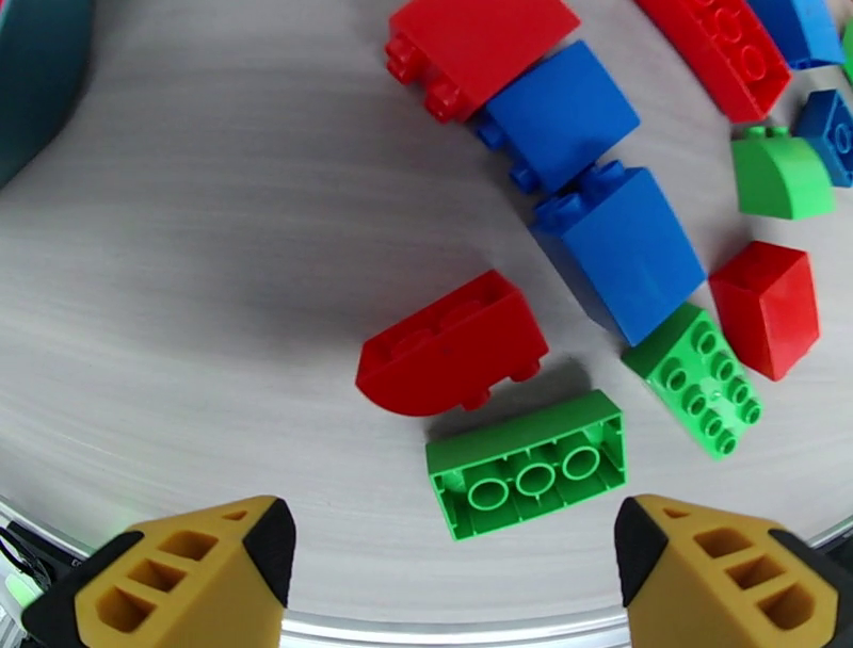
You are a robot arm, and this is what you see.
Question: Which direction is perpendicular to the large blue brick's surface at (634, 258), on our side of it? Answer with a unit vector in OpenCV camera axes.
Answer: [0.06, 0.26, -0.97]

